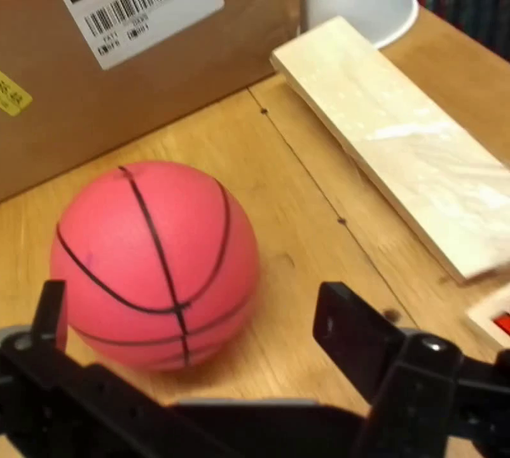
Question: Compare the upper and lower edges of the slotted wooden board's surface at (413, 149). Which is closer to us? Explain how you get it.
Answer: Normal (right, down, forward): [-0.17, -0.47, -0.86]
Result: lower

